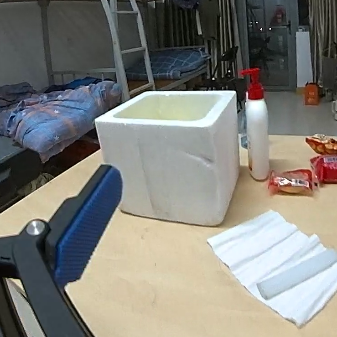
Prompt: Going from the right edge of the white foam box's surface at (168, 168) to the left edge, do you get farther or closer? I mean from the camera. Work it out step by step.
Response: Normal (right, down, forward): x=-0.37, y=0.49, z=-0.79
Result: Farther.

